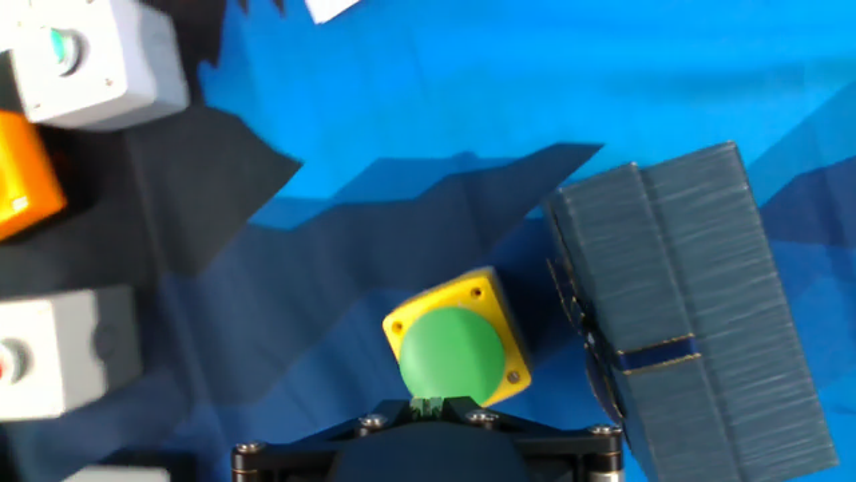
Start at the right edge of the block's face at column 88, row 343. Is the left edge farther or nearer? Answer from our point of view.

Nearer.

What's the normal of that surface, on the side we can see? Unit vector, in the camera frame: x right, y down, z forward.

[0.96, -0.12, -0.26]

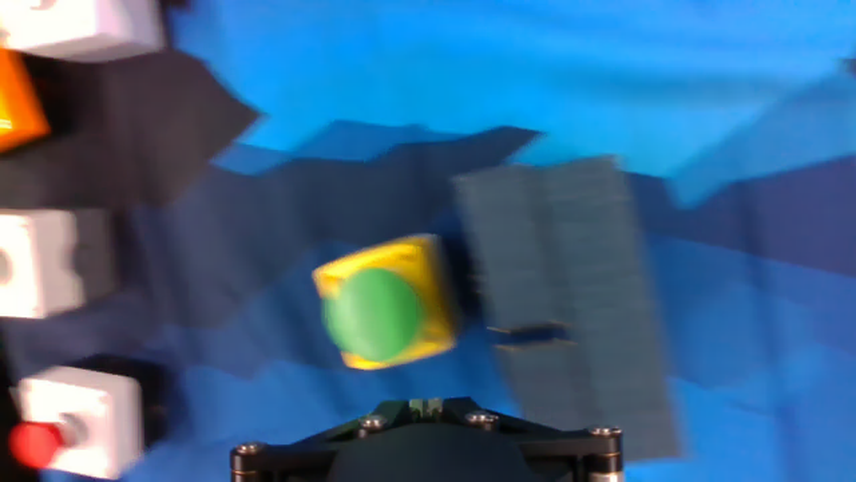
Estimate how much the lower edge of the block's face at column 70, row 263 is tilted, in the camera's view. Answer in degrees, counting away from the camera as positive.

1

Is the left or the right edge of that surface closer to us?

The left edge.

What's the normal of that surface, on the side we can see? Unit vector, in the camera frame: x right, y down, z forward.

[0.96, 0.00, -0.29]

